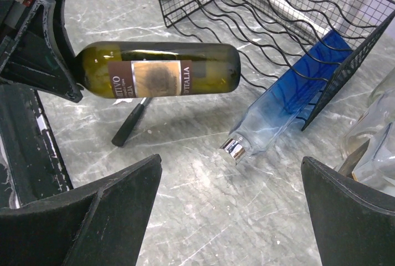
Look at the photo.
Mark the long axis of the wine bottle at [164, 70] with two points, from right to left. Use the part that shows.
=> [240, 69] and [72, 70]
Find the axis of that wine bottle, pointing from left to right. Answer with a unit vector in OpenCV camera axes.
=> (0.99, -0.08, 0.12)
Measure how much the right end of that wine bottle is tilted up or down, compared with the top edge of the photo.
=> 0 degrees
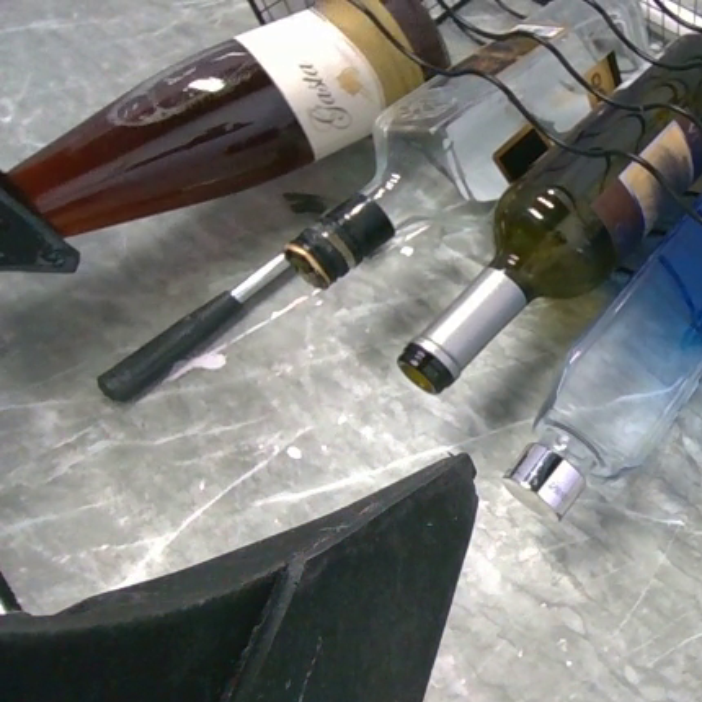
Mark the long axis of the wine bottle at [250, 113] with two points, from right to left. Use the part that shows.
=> [438, 32] and [24, 210]
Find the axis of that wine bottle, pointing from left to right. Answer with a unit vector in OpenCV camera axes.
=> (0.84, -0.54, -0.01)
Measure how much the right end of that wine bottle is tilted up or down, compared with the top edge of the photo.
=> 23 degrees up
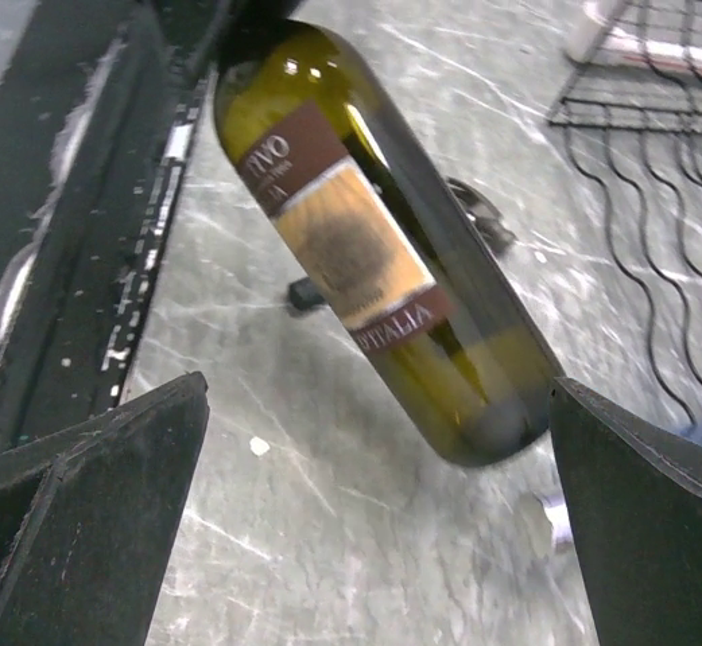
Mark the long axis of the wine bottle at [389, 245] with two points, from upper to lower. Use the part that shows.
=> [246, 22] and [521, 449]
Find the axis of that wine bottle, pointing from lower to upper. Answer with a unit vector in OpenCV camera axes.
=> (-0.55, -0.83, -0.11)
